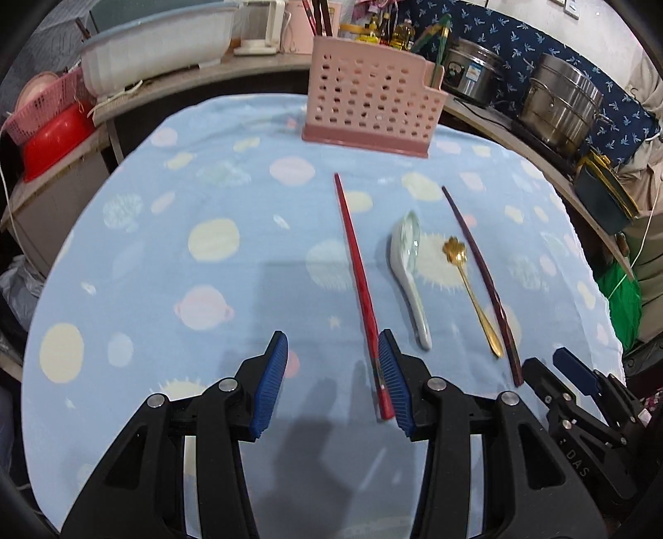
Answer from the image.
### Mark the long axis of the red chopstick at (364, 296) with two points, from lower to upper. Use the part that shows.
(386, 420) and (336, 173)

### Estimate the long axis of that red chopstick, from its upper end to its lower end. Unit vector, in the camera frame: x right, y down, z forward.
(0.11, 0.81, -0.57)

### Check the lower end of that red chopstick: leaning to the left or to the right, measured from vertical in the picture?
right

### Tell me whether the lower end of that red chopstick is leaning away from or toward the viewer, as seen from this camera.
toward

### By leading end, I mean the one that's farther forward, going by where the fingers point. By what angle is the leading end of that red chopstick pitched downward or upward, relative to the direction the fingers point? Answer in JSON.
{"direction": "up", "degrees": 39}

